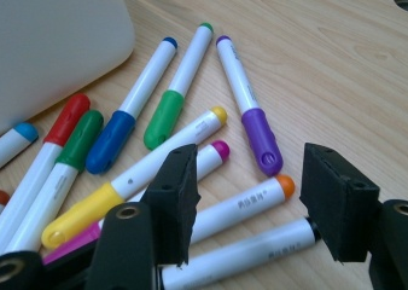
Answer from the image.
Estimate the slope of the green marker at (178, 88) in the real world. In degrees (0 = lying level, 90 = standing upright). 1 degree
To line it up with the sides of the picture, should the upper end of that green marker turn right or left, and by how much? Turn it left by 25 degrees
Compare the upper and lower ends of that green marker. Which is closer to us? Lower
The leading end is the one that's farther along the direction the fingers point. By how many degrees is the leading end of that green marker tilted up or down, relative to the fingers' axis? Up by 41 degrees
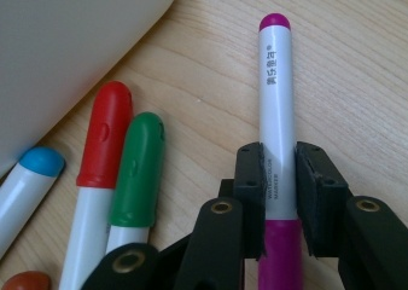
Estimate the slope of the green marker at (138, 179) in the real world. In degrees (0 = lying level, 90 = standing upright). 0 degrees
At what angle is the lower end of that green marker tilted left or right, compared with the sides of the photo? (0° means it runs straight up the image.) Left by 9 degrees
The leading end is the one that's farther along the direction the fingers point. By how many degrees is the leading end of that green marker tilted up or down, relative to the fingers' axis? Up by 61 degrees
